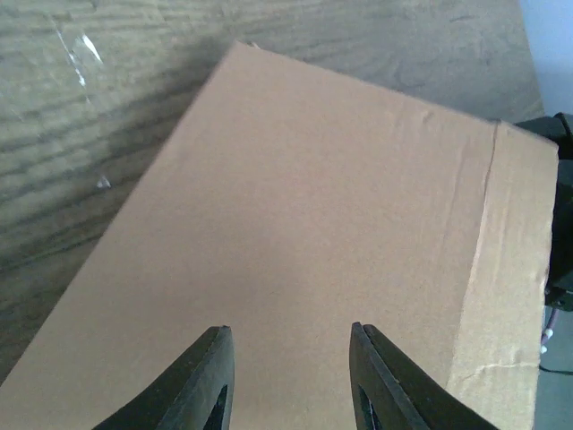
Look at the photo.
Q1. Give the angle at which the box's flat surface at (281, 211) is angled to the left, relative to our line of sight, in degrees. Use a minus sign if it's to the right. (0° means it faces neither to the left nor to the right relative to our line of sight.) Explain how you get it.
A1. Normal (right, down, forward): [0.02, -0.35, -0.94]
Result: 0

